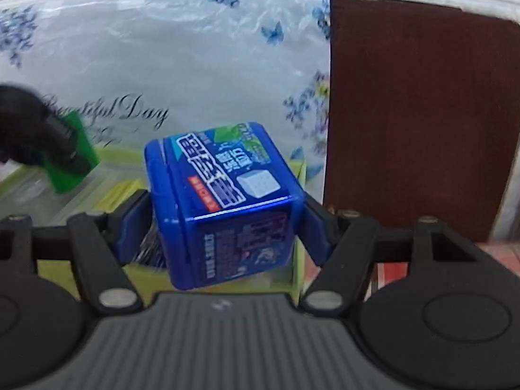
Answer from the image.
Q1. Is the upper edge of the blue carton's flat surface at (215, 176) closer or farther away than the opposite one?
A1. farther away

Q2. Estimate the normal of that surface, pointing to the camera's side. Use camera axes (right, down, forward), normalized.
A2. (0.02, -0.66, -0.75)

